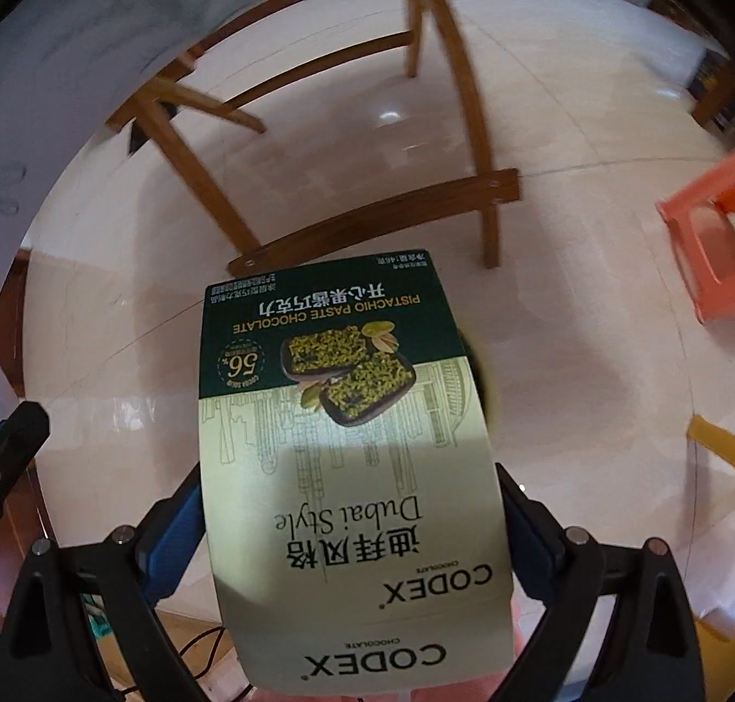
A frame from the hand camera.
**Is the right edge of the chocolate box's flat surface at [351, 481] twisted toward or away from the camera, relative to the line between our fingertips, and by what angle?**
toward by 3°

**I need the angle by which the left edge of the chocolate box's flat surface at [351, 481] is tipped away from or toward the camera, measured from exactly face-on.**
away by 3°

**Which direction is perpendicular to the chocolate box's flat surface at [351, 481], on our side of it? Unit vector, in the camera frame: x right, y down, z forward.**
x=0.00, y=-0.44, z=-0.90

